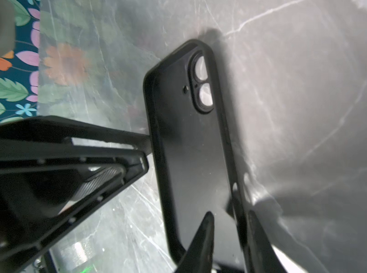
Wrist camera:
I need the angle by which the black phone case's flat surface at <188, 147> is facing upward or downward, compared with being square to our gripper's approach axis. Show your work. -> Normal (right, down, forward): (-0.73, 0.09, -0.68)
Fingers: (0.24, -0.47, 0.85)
Result: 22 deg up.
